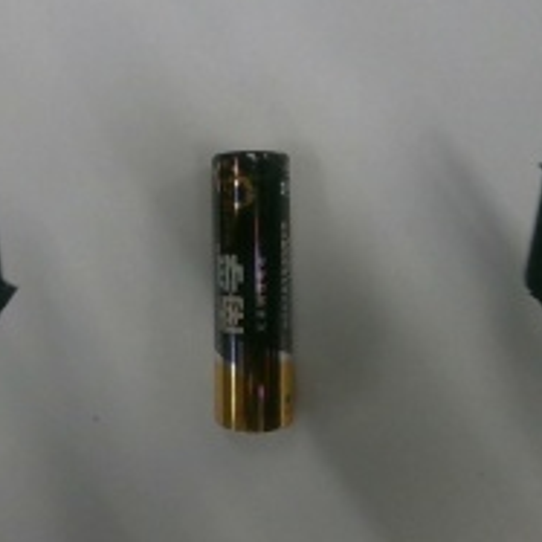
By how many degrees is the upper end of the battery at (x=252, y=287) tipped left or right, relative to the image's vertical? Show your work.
Ends: upper (x=250, y=151); lower (x=254, y=430)
Result: Left by 1 degree.
